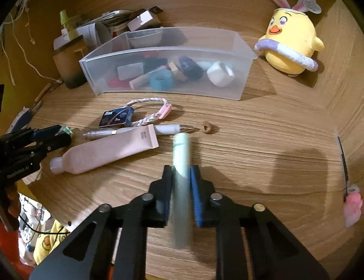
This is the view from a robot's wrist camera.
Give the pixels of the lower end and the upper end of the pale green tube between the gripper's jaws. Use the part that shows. x=181, y=248 and x=182, y=133
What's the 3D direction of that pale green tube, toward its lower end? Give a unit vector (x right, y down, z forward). [0.00, 0.88, -0.48]
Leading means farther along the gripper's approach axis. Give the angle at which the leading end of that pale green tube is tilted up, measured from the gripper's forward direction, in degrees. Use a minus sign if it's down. 45
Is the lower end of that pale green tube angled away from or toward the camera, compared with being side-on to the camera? toward
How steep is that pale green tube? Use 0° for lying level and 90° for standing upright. 6 degrees
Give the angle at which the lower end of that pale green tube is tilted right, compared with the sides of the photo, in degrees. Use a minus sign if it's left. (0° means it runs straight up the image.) 0
